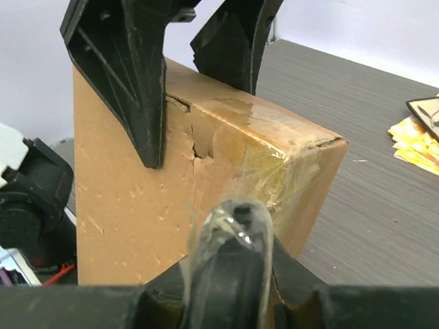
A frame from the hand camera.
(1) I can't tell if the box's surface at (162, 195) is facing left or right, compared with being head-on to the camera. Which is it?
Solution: Left.
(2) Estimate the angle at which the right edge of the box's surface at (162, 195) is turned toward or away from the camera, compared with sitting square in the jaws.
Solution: Toward by 38 deg.
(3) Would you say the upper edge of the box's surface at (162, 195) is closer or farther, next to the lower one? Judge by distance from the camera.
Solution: Closer.
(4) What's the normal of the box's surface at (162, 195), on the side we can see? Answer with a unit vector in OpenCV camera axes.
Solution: (-0.68, 0.21, -0.71)
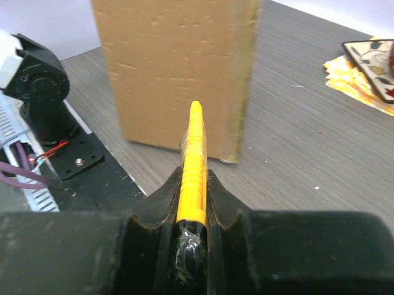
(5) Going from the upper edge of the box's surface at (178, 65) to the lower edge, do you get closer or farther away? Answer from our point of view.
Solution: Farther away.
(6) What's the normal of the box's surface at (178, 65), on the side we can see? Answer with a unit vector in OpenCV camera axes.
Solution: (-0.28, 0.62, -0.73)
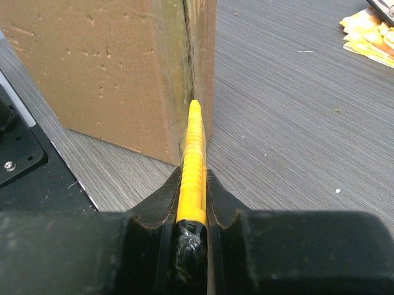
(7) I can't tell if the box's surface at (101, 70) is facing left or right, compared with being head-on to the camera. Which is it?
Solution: Left.
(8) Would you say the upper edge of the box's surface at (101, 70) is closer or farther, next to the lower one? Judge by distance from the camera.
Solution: Closer.
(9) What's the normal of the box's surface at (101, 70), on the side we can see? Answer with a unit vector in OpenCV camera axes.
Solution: (-0.40, 0.70, -0.59)
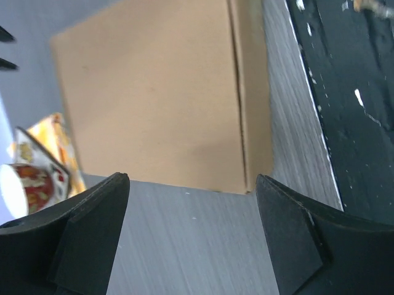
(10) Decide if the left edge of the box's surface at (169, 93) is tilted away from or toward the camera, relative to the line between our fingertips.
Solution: Away.
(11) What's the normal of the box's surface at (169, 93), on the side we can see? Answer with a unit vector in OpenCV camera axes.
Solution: (-0.56, 0.22, -0.80)
